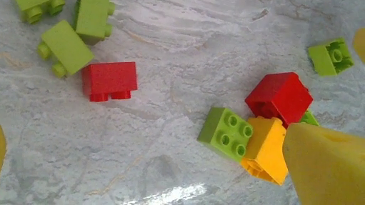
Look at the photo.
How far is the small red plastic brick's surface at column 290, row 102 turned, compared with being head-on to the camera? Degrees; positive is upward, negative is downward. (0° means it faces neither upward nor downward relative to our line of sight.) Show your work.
Normal (right, down, forward): x=0.49, y=0.01, z=-0.87
Result: 3
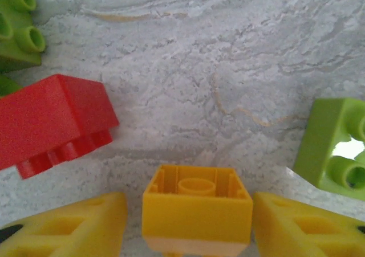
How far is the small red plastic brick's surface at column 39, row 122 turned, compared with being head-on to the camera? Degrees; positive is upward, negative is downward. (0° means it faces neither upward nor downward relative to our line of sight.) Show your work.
Normal (right, down, forward): x=-0.04, y=0.12, z=-0.99
Result: -6
